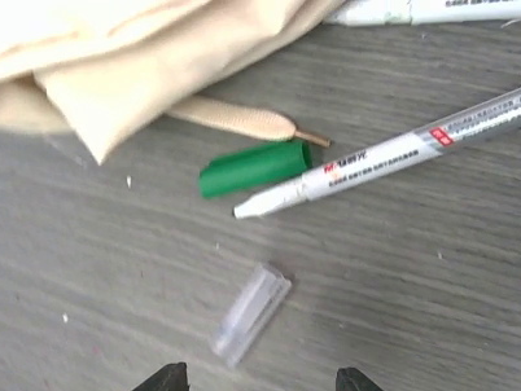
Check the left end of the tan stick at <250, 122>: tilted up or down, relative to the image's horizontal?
Up
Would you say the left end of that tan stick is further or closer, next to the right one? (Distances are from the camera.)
Further
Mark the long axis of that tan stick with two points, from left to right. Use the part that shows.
<167, 102> and <330, 140>
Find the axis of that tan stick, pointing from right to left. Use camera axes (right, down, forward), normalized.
(-0.90, -0.24, 0.37)
